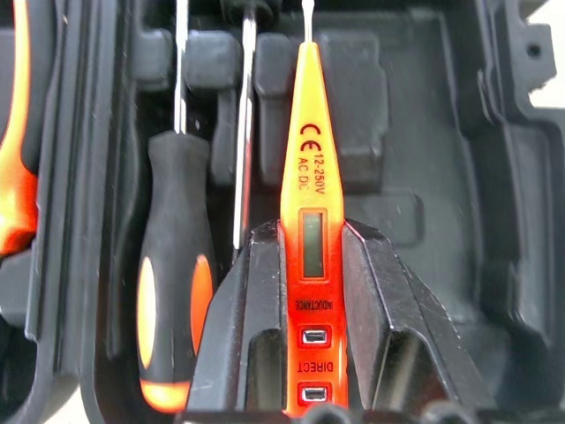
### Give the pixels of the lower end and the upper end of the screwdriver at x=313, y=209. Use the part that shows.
x=319, y=416 and x=305, y=0

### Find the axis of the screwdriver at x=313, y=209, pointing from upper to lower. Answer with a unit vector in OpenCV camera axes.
x=0.02, y=0.99, z=-0.14

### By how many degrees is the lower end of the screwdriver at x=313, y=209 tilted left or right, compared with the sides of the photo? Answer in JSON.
{"direction": "right", "degrees": 2}

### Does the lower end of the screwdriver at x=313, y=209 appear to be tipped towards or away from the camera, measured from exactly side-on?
towards

